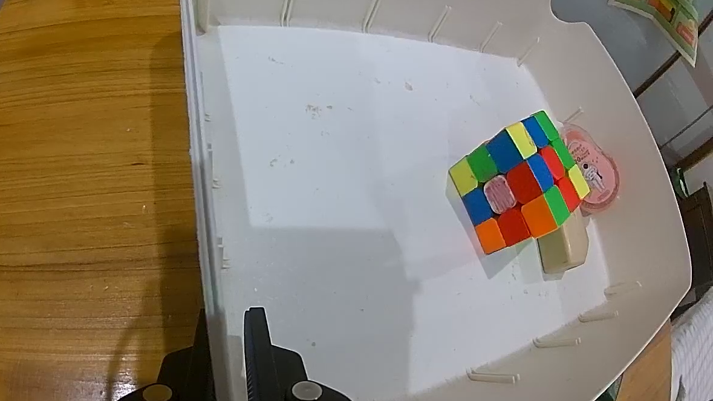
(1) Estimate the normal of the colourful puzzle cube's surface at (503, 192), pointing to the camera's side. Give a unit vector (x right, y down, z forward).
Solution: [-0.75, 0.17, -0.64]
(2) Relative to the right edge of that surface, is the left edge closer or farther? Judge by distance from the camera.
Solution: farther
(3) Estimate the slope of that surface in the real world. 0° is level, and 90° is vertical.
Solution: 80°
